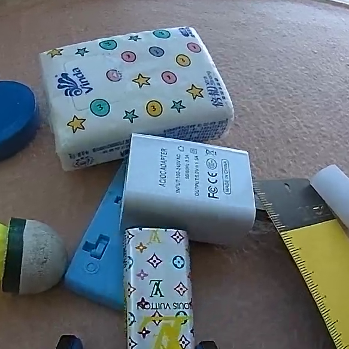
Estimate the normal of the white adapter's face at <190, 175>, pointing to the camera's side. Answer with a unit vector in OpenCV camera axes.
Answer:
[0.19, -0.61, -0.77]
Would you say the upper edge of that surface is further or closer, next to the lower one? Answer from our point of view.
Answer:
Further.
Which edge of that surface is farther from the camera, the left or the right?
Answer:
Right.
